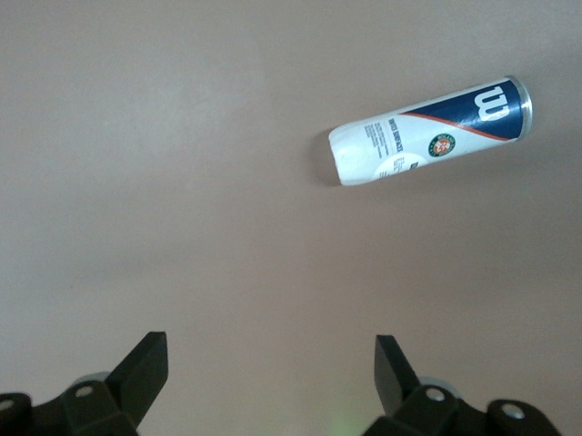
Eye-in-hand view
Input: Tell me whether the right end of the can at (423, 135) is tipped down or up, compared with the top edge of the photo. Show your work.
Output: Ends: right (532, 105); left (334, 159)
Result: up
